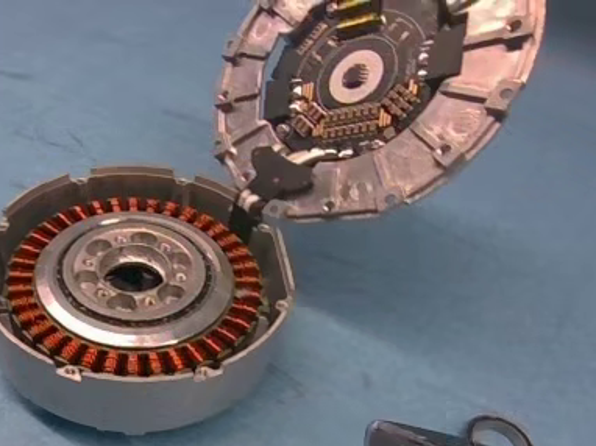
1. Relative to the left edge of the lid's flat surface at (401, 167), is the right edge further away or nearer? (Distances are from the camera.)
Nearer
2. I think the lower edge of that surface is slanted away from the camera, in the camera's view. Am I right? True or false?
False
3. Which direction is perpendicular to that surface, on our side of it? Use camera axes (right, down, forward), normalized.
x=-0.49, y=-0.28, z=-0.82
